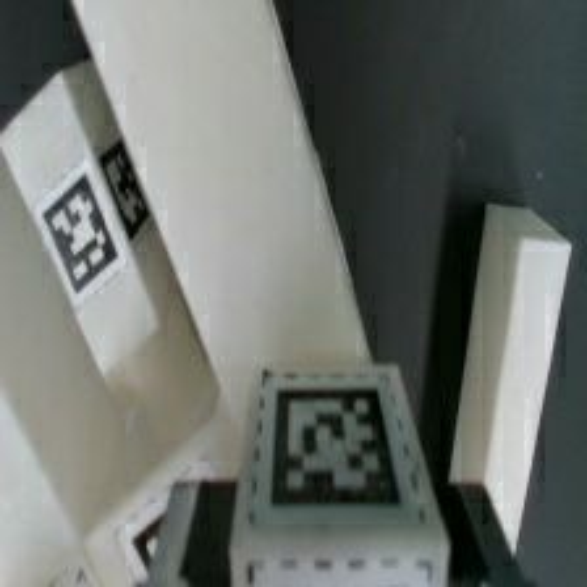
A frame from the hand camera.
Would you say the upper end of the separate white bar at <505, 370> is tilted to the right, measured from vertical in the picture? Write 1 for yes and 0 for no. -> 1
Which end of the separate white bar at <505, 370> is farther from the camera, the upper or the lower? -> the lower end
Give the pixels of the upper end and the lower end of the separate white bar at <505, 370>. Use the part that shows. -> <532, 211> and <479, 527>
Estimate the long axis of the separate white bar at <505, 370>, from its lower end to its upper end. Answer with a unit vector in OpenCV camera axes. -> x=0.09, y=-0.93, z=-0.36
